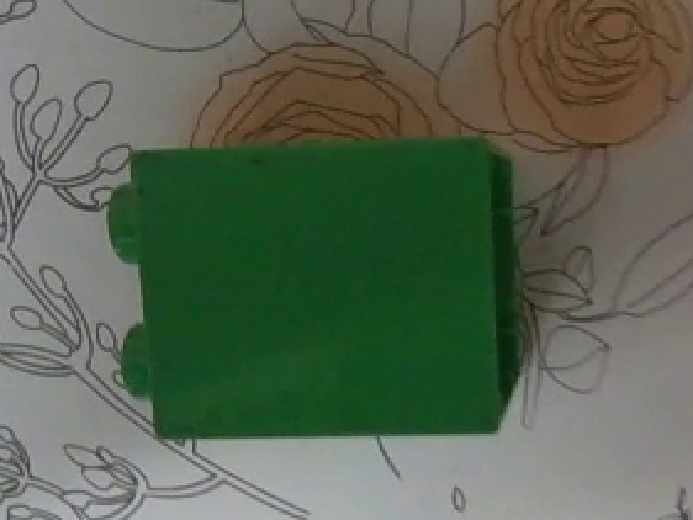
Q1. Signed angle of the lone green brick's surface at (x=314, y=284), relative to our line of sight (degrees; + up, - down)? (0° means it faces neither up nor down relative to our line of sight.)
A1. -5

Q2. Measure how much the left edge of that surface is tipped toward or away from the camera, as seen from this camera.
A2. away from the camera by 16°

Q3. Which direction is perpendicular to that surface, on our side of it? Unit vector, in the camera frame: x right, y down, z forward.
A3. (-0.24, 0.06, -0.97)

